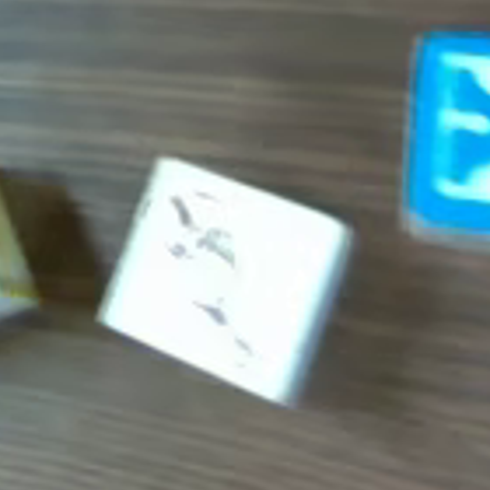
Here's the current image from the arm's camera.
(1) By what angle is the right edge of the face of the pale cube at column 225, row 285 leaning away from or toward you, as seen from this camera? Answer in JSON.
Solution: {"direction": "toward", "degrees": 7}
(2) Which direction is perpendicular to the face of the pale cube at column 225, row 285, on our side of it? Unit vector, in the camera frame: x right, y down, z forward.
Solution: [-0.11, -0.08, -0.99]
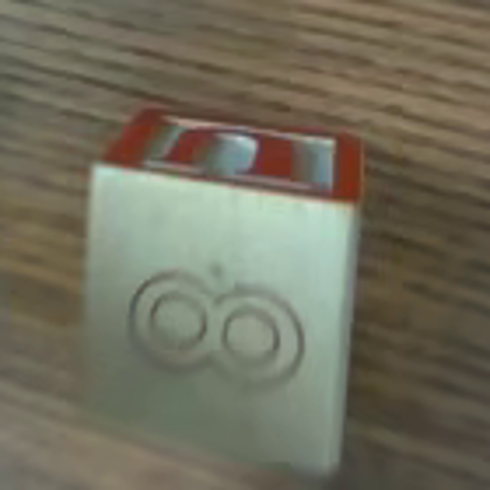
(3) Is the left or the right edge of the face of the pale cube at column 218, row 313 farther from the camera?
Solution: Left
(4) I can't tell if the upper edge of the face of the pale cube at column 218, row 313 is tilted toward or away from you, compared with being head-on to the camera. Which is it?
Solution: Toward
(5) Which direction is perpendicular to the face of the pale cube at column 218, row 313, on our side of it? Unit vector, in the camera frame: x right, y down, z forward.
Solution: [-0.14, 0.33, -0.93]
